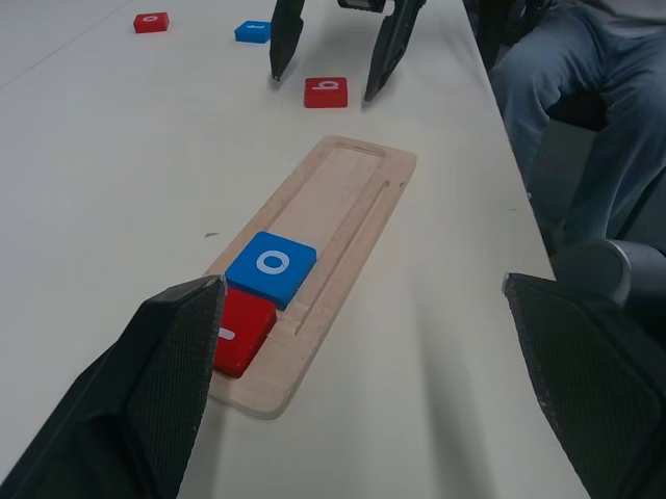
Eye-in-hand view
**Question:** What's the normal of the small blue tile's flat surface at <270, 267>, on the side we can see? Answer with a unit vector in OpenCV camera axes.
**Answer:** (0.08, -0.70, -0.71)

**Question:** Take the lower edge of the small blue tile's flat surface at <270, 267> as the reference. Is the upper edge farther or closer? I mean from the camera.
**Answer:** Farther.

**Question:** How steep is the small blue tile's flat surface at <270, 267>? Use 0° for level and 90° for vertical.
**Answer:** 4°.

